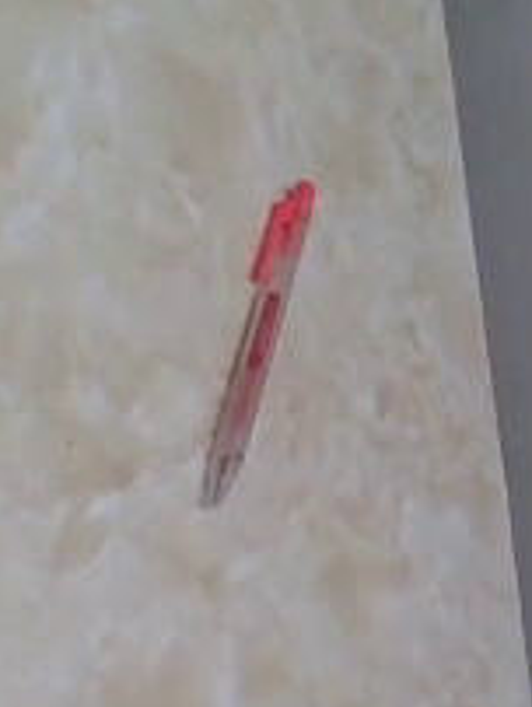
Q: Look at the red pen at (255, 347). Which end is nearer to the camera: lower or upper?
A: Lower.
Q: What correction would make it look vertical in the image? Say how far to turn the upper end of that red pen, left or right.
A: Turn it left by 15 degrees.
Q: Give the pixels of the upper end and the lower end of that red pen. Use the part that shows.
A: (300, 181) and (212, 507)
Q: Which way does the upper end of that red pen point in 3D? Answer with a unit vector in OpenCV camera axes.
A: [0.20, -0.76, 0.62]
